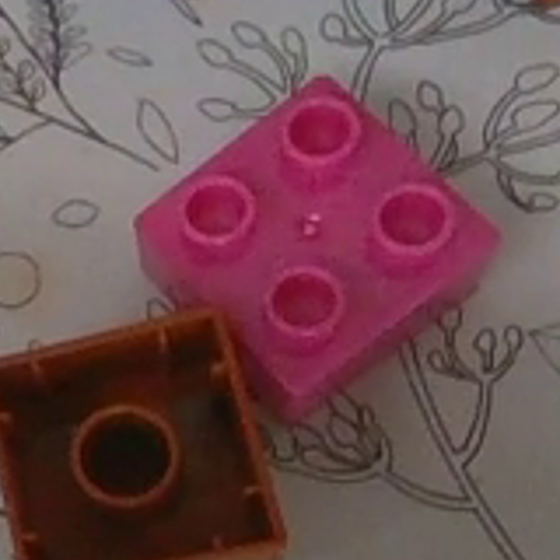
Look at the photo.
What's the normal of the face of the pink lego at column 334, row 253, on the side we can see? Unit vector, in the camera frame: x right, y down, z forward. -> [0.02, -0.32, -0.95]
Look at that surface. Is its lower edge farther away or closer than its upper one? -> Closer.
